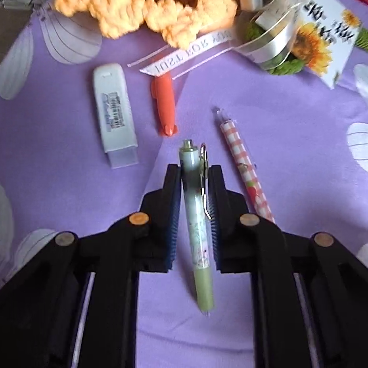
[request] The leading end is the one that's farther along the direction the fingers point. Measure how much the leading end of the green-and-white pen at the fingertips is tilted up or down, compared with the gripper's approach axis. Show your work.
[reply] Ends: upper (189, 139); lower (207, 313)
Axis, lower to upper (right, down, forward): [-0.09, -0.95, -0.29]
Fingers: [0.04, -0.53, 0.84]
Result: 75° up.
